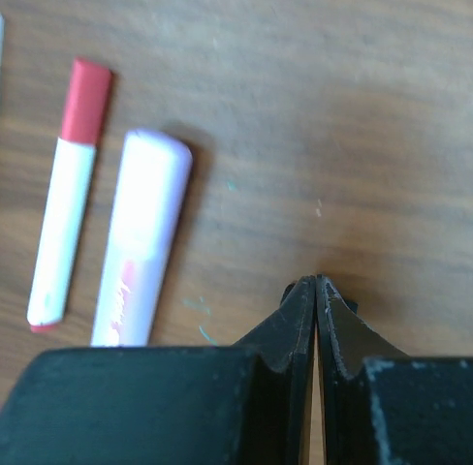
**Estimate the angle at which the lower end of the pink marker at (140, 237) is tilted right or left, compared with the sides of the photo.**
Left by 13°.

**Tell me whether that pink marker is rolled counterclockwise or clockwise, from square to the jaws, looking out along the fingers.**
Clockwise.

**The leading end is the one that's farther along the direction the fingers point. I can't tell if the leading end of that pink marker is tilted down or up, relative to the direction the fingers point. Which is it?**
Up.

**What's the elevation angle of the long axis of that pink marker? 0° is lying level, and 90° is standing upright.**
2°.

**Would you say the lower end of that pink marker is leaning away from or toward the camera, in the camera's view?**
Away from the camera.

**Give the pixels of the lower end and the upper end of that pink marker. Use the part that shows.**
(114, 347) and (164, 133)

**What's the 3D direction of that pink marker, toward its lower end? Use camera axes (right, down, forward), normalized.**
(-0.29, 0.86, 0.41)

